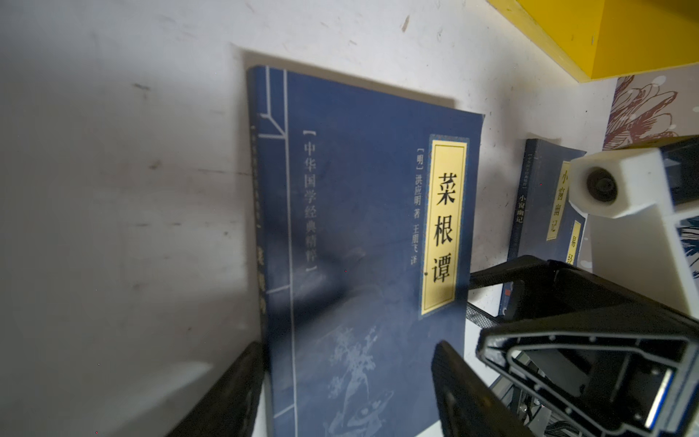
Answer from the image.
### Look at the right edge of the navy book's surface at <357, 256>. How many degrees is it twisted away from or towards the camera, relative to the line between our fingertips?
34° away.

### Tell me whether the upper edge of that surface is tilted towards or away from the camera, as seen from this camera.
Towards.

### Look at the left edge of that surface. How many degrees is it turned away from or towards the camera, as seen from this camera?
39° towards.

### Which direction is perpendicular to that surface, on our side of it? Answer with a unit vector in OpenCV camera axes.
x=0.58, y=0.18, z=-0.80

